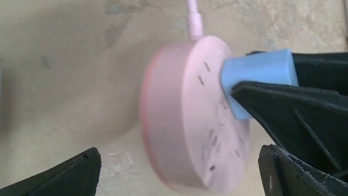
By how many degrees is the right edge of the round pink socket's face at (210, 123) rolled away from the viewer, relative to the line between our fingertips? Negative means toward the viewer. 55
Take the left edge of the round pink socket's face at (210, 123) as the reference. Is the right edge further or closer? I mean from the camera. Further.
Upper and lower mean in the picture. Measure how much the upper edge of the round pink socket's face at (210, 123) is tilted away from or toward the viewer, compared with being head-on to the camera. 6° away.
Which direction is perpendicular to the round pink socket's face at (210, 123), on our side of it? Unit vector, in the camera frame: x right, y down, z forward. [0.78, -0.10, -0.62]
